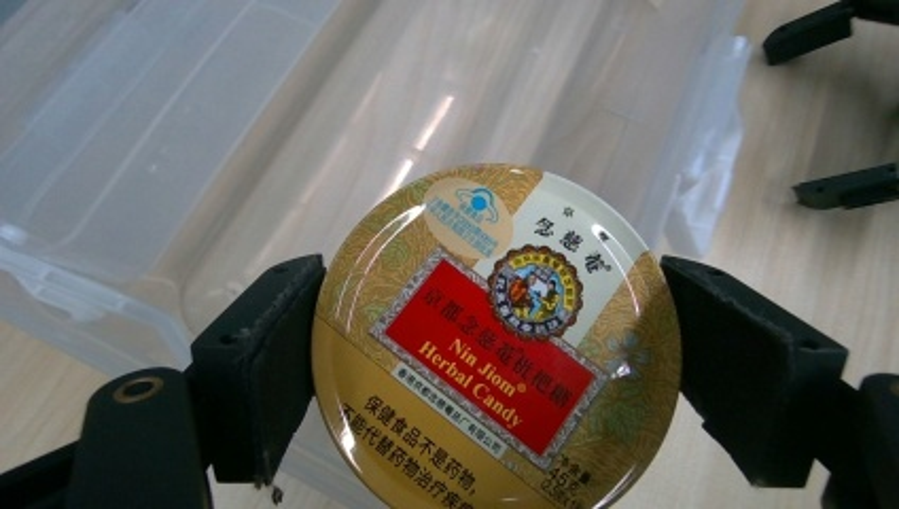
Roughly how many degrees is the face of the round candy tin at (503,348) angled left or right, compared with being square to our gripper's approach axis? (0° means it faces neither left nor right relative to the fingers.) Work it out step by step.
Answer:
Normal (right, down, forward): [0.01, -0.12, -0.99]
Fingers: [0.00, -0.30, 0.95]
Result: 1 deg right
